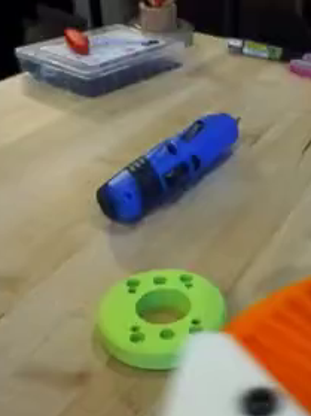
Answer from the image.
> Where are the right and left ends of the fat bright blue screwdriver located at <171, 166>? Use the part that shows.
<236, 118> and <106, 215>
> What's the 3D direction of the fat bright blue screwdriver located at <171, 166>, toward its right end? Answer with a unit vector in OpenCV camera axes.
(0.60, -0.50, 0.63)
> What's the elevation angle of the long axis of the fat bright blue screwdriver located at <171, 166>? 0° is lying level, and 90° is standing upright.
4 degrees
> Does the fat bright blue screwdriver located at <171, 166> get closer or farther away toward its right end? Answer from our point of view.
farther away
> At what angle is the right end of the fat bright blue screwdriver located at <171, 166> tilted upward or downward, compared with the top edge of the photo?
upward by 37 degrees
